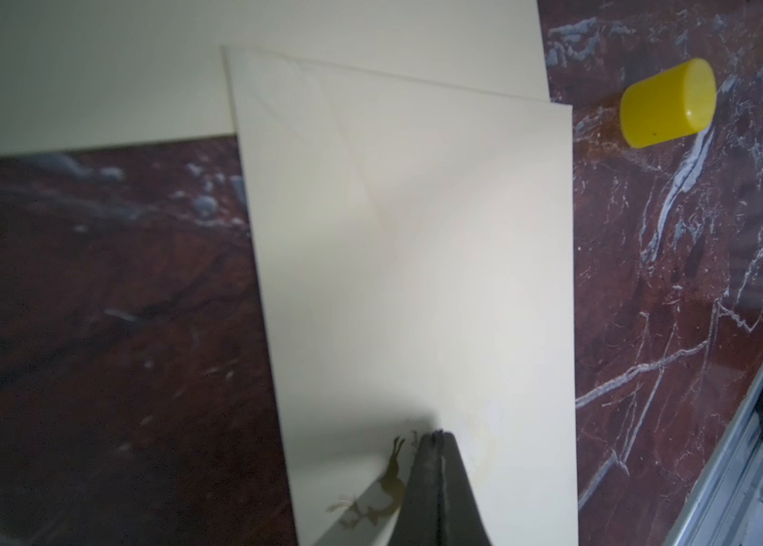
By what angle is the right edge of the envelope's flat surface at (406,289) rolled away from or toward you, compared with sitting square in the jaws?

28 degrees away

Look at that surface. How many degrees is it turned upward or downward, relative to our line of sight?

8 degrees down

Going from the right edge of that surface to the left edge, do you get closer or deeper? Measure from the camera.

closer

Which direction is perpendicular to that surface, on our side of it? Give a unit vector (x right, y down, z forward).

(0.32, 0.08, -0.95)

